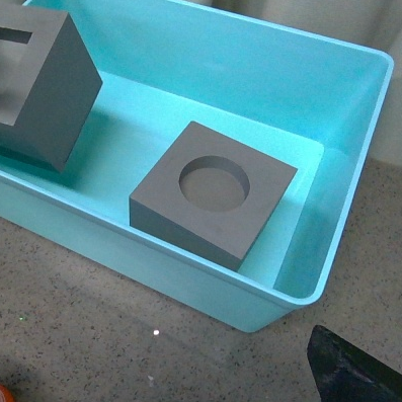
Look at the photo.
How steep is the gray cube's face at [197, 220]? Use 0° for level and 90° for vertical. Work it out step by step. Normal (right, down, forward): x=0.14, y=-0.57, z=-0.81
Up: x=0.14, y=-0.56, z=-0.82
Result: 1°
